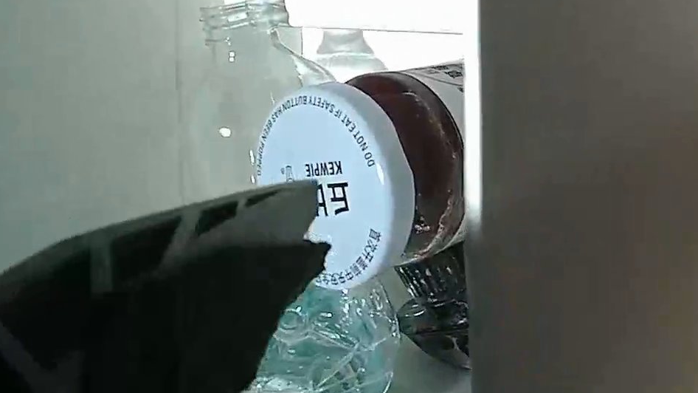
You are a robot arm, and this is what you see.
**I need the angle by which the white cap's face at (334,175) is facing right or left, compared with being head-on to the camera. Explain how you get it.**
Normal (right, down, forward): [-0.72, 0.22, -0.65]
Result: Left by 49 deg

